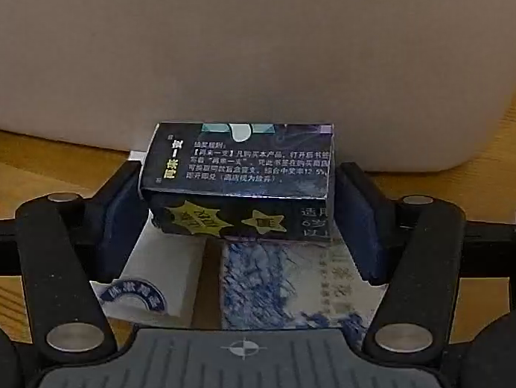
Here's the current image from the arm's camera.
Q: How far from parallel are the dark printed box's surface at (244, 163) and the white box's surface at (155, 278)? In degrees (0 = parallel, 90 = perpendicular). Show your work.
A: Normal (right, down, forward): [-0.13, -0.56, -0.82]
Other normal: [0.03, -0.47, -0.88]
Result: 11 degrees
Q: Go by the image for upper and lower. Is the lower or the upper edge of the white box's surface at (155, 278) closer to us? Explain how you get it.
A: Normal (right, down, forward): [0.03, -0.47, -0.88]
Result: The lower edge
